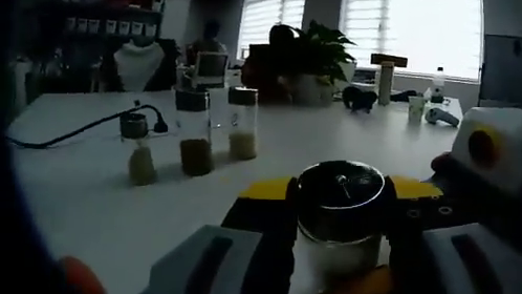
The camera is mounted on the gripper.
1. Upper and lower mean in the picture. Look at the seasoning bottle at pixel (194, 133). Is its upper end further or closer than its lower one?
closer
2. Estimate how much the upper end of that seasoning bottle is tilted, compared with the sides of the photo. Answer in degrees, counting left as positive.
4
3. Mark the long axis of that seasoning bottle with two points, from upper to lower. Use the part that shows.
(193, 90) and (199, 175)
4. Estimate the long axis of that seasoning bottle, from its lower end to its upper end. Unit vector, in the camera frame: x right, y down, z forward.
x=0.01, y=-0.93, z=-0.36
